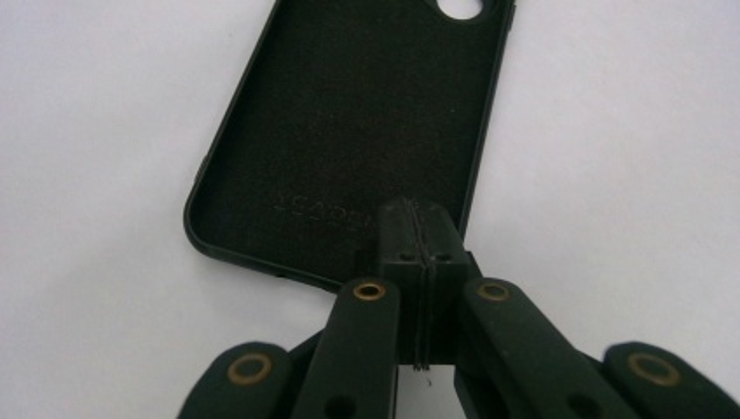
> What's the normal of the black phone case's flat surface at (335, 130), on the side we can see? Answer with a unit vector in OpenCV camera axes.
x=0.06, y=-0.30, z=-0.95
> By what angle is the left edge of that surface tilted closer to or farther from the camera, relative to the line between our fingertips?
Closer by 4°.
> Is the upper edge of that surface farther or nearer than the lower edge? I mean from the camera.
Farther.
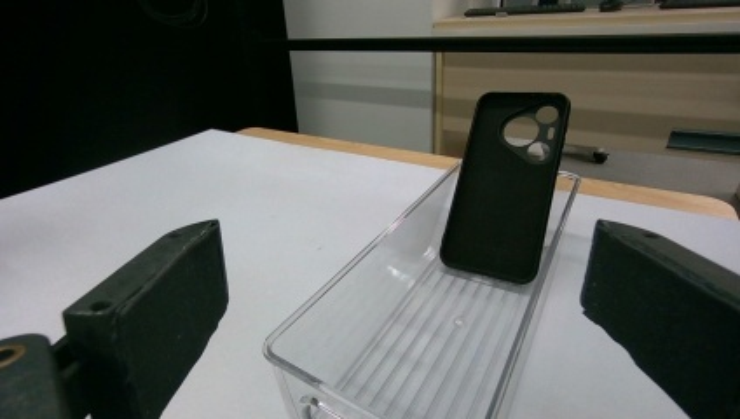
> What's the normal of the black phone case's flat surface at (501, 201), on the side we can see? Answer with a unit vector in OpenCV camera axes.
x=-0.38, y=-0.33, z=-0.86
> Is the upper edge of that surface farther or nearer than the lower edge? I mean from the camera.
Farther.
